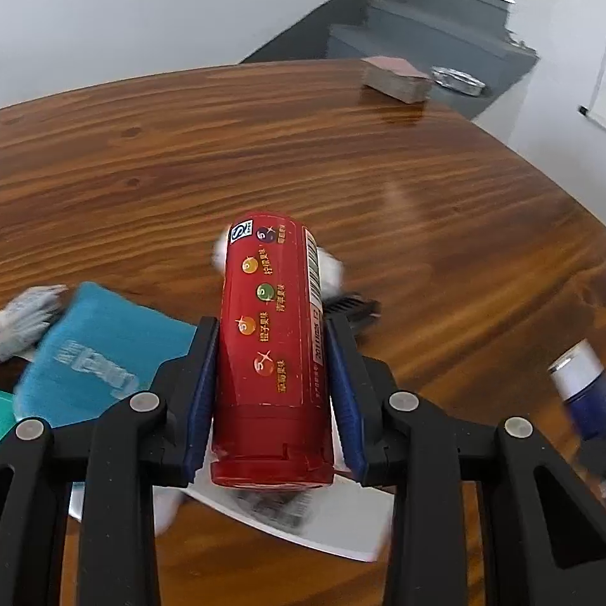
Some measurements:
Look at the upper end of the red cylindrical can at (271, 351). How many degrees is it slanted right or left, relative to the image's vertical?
1° right
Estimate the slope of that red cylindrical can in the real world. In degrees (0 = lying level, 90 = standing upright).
12°
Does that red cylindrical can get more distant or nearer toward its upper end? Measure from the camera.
More distant
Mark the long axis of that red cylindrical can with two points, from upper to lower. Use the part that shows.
(273, 212) and (270, 489)
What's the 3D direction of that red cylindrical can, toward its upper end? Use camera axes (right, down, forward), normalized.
(-0.03, -0.89, 0.46)
